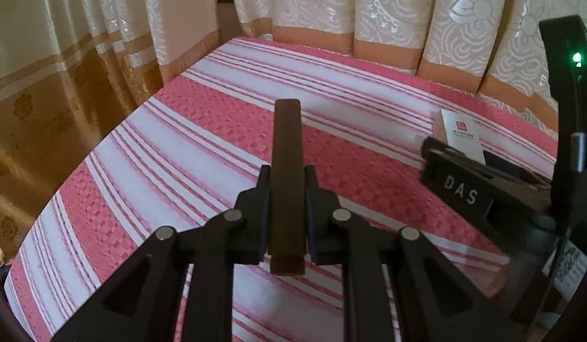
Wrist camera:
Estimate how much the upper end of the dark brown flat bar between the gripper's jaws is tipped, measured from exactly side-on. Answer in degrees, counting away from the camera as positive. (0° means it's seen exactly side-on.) 31
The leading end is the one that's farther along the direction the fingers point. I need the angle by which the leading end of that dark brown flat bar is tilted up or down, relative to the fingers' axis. Up by 30°
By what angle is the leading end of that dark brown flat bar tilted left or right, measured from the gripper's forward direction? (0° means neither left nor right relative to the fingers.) 0°
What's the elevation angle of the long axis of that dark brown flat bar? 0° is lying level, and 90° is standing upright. 2°
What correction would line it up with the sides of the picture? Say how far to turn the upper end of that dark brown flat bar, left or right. 0°
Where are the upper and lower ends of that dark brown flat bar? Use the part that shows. 287,99 and 288,276
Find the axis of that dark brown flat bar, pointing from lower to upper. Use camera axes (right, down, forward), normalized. (-0.02, -0.86, 0.51)
